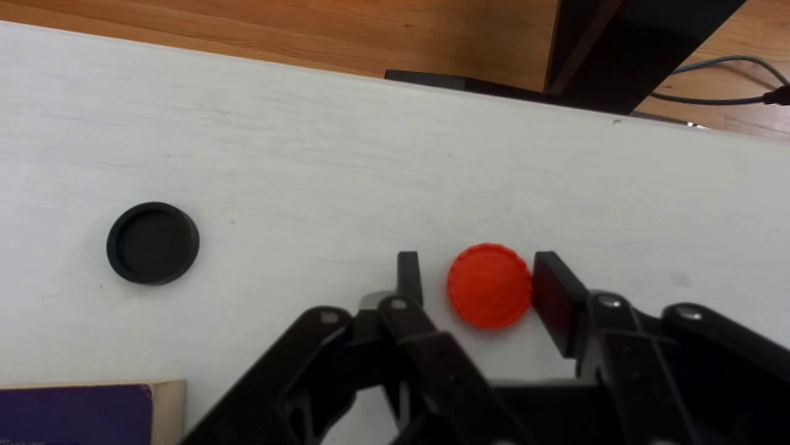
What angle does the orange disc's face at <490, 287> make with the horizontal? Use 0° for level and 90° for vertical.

3°

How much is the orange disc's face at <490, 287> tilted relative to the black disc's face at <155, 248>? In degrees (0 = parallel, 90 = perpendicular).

5°

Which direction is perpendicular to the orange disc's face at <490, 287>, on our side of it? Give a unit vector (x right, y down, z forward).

(-0.03, -0.27, -0.96)

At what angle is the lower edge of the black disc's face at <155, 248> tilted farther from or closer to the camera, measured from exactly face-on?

11° closer to the camera

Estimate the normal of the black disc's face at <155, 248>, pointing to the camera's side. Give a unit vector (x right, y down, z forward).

(0.03, -0.23, -0.97)

